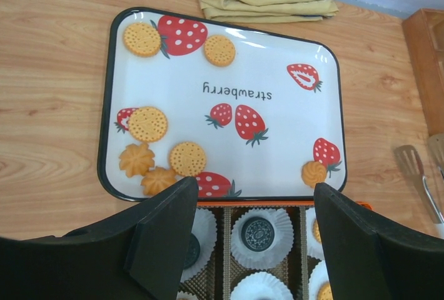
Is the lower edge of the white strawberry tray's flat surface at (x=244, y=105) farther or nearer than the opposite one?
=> nearer
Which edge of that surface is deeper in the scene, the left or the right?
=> the right edge
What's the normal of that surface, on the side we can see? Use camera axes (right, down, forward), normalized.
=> x=0.21, y=-0.18, z=-0.96
